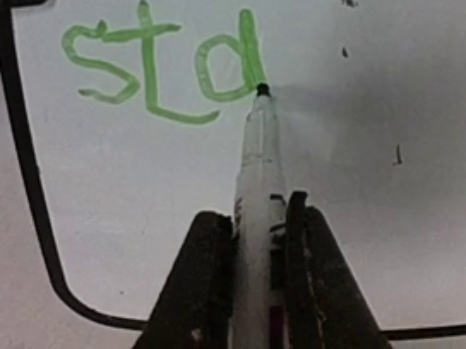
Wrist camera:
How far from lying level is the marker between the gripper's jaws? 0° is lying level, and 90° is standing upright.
40°
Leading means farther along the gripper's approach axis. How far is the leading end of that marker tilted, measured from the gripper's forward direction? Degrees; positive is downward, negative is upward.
18
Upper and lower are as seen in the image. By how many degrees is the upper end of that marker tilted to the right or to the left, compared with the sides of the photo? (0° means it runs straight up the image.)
right by 1°
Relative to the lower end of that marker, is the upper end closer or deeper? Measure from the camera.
deeper
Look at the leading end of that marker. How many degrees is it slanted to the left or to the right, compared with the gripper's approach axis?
right by 1°
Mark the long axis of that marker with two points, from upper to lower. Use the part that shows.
<261, 84> and <256, 348>
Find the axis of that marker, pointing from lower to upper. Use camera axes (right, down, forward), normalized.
(0.05, -0.51, 0.86)
